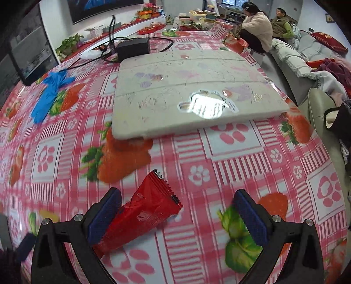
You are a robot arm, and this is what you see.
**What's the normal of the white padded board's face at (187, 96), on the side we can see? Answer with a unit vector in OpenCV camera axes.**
x=-0.01, y=-0.49, z=-0.87

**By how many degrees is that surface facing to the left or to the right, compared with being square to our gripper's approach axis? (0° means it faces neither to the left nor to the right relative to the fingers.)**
0 degrees

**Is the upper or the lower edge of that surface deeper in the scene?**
the upper edge

